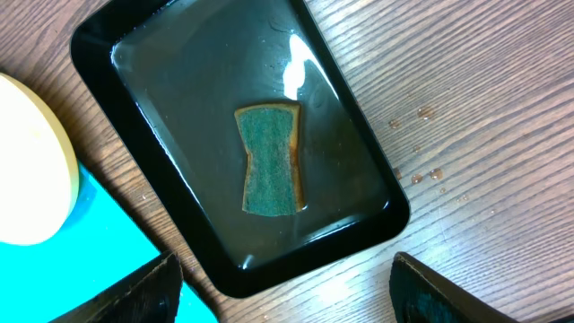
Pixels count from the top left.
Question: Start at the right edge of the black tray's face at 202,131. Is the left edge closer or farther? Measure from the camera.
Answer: Farther.

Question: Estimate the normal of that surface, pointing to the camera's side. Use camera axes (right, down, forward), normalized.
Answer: x=-0.13, y=0.22, z=-0.97

